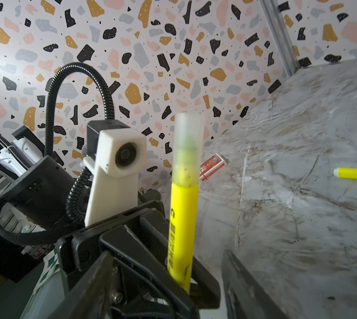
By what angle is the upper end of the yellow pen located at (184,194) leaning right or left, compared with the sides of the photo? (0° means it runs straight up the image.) Right by 4°.
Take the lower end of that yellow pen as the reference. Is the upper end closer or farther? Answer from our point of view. Closer.
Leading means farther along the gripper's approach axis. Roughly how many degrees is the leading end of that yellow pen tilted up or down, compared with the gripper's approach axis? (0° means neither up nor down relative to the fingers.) Up by 75°.
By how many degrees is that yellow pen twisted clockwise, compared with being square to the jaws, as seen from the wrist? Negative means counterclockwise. 3
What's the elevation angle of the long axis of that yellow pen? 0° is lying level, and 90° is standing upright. 49°.
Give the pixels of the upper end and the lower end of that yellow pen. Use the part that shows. (190,113) and (178,291)
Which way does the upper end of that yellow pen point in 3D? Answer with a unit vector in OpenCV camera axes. (0.06, -0.97, -0.22)
